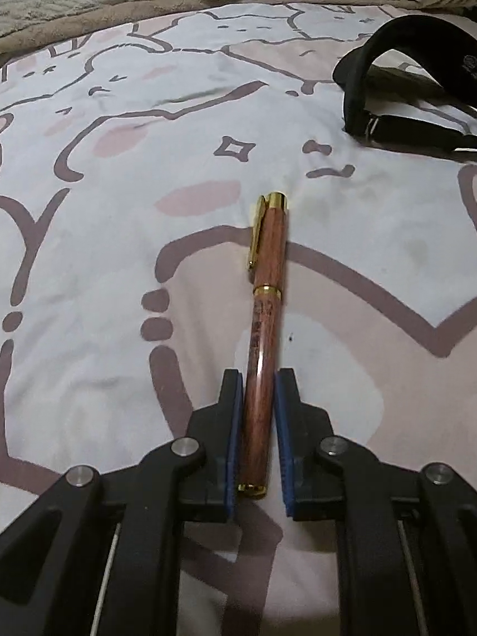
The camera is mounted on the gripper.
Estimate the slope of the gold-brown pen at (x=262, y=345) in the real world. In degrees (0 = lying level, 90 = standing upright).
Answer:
0°
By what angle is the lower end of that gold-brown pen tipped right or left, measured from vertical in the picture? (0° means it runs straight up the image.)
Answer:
4° left
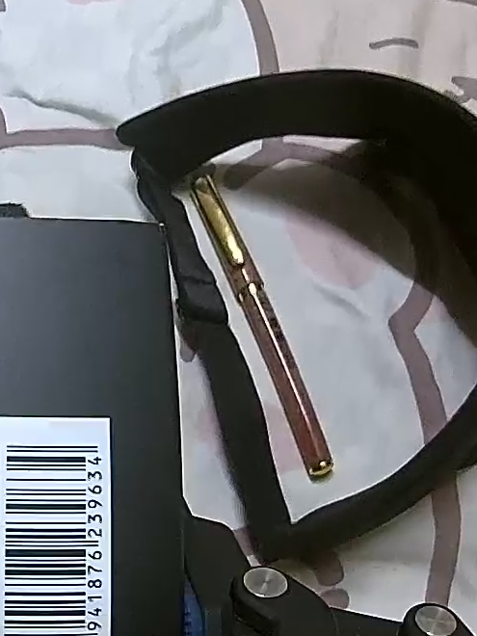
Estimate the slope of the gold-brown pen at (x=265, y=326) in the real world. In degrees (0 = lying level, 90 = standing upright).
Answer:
3°
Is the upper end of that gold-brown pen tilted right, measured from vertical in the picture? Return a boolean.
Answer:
false
